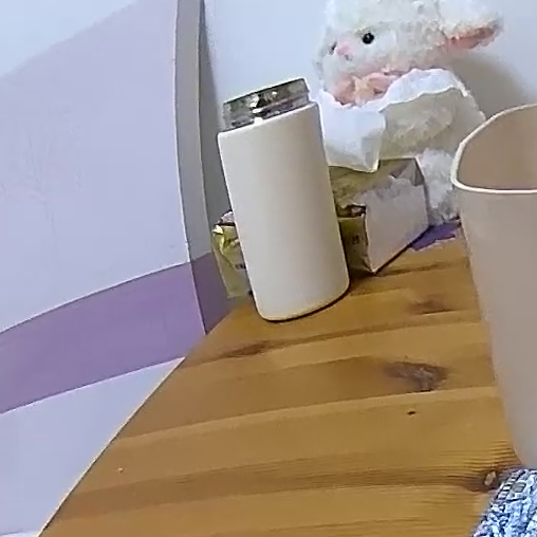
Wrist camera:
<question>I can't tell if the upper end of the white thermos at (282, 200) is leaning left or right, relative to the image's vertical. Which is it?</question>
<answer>Left.</answer>
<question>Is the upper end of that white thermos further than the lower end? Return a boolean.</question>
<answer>False</answer>
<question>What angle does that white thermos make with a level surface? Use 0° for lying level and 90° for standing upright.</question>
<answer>89 deg.</answer>
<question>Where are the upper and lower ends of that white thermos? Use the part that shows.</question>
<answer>(263, 87) and (308, 314)</answer>
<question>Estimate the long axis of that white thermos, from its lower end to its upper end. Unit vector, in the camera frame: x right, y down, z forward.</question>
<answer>x=-0.29, y=-0.92, z=-0.27</answer>
